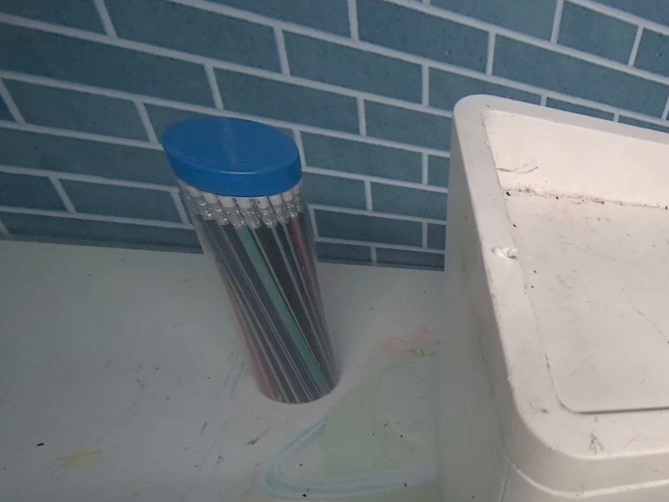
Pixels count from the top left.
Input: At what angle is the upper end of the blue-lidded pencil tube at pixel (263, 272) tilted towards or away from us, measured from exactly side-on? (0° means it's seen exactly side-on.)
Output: towards by 37°
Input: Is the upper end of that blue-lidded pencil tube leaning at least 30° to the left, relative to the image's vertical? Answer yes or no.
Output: no
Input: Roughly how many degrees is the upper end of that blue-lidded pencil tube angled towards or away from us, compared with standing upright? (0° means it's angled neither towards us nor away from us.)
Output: away by 1°
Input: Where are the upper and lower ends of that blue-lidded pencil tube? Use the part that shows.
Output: (216, 117) and (303, 402)
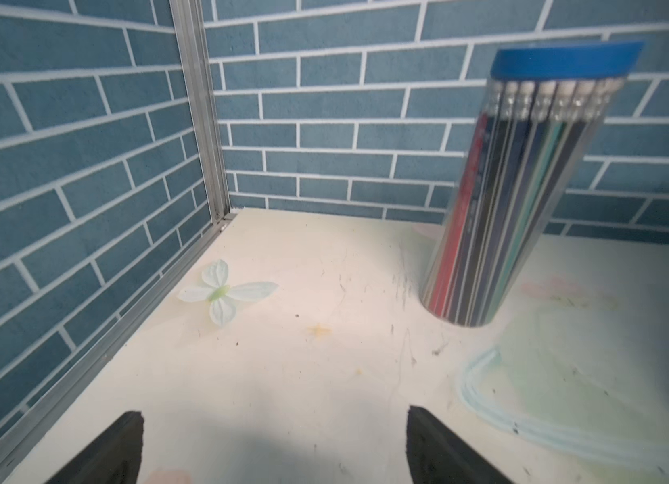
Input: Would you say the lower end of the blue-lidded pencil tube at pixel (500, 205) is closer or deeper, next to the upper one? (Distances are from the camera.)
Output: deeper
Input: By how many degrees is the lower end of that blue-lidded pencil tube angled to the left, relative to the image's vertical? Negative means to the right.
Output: 24
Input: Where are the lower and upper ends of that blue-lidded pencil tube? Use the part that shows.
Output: (450, 322) and (572, 44)
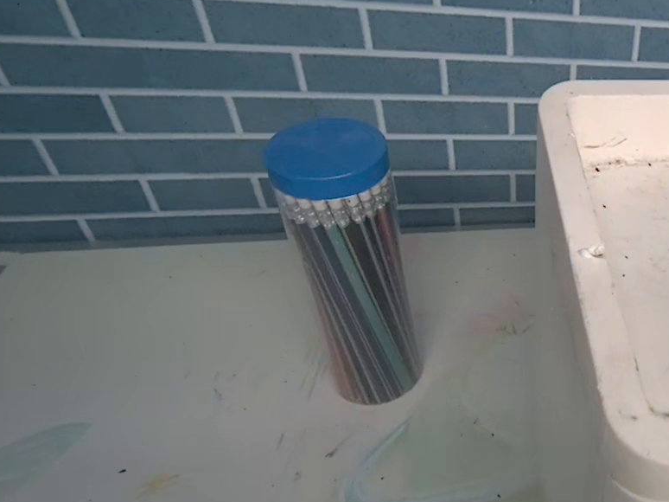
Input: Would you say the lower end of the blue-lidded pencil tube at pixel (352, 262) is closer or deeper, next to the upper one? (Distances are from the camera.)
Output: deeper
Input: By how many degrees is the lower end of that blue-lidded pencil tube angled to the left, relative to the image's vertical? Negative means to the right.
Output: -13
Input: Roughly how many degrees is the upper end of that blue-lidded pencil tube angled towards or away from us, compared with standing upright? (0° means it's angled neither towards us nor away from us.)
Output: away by 2°
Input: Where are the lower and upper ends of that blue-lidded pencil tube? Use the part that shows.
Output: (384, 402) and (318, 118)
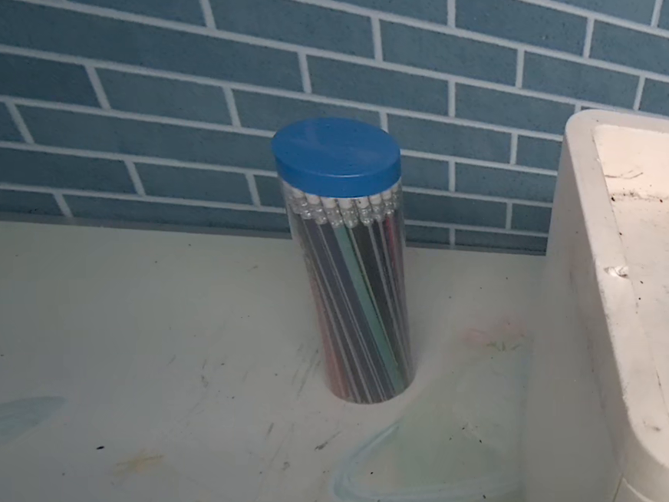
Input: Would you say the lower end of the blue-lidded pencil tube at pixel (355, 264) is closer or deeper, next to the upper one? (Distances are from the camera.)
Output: deeper
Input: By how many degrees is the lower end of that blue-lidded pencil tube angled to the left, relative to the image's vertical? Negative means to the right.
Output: -8
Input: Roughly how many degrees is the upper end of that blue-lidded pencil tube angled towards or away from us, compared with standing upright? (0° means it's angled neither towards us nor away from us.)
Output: away by 2°
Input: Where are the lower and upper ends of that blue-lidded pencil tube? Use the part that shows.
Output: (375, 402) and (334, 117)
